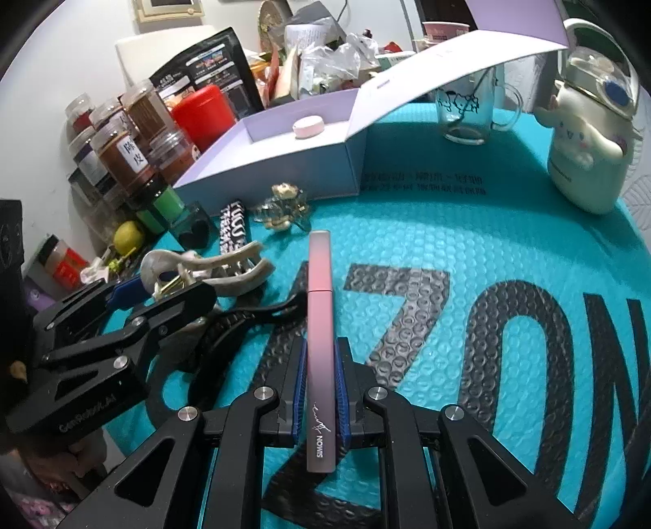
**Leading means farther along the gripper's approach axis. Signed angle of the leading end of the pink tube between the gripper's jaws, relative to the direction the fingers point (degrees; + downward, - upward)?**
-42

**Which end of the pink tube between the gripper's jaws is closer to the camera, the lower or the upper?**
Lower.

